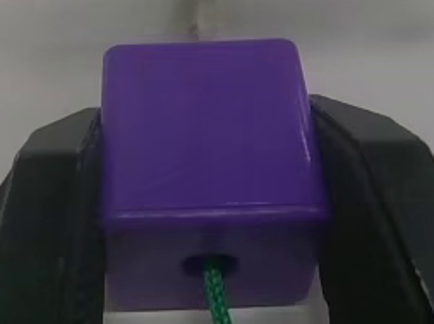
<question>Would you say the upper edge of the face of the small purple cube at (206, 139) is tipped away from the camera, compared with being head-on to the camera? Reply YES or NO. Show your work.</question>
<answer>Normal (right, down, forward): [0.03, -0.54, -0.84]
Result: YES</answer>
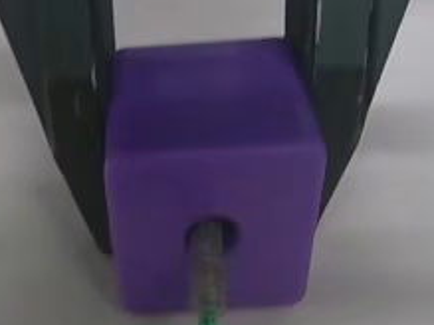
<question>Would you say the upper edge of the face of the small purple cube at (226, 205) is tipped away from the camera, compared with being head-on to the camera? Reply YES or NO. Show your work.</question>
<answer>Normal (right, down, forward): [0.09, 0.55, -0.83]
Result: NO</answer>
